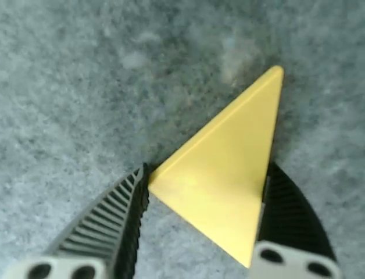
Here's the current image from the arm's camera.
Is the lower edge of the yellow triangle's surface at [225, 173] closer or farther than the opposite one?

Farther.

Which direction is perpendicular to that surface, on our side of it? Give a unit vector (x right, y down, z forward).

(-0.01, 0.43, -0.90)

